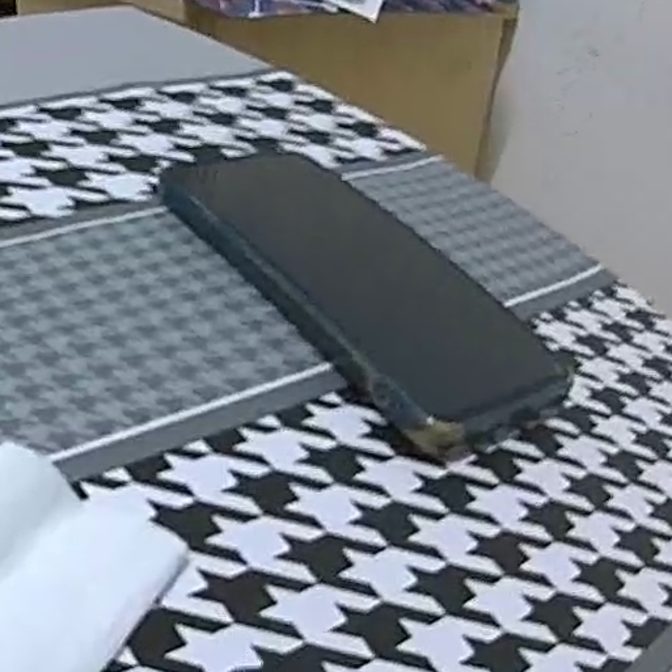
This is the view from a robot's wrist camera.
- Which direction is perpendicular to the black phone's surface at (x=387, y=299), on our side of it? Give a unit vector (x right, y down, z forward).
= [0.23, -0.79, -0.56]
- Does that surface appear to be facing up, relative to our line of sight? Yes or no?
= yes
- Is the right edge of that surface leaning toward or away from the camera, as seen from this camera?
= away
